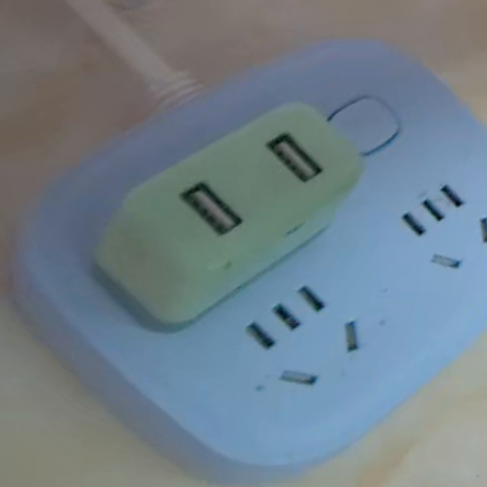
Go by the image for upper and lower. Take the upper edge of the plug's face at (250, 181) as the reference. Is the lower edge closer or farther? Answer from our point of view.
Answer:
Closer
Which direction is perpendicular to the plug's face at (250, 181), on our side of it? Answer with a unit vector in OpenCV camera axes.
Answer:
x=0.12, y=-0.29, z=-0.95
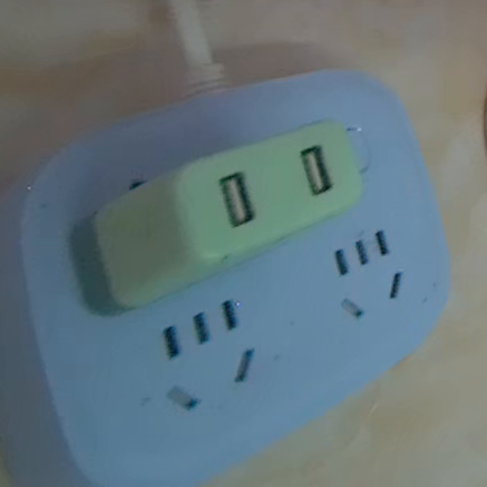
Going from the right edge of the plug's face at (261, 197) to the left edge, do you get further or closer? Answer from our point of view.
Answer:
Closer
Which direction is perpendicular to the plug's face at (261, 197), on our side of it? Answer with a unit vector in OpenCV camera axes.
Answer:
x=0.40, y=-0.19, z=-0.90
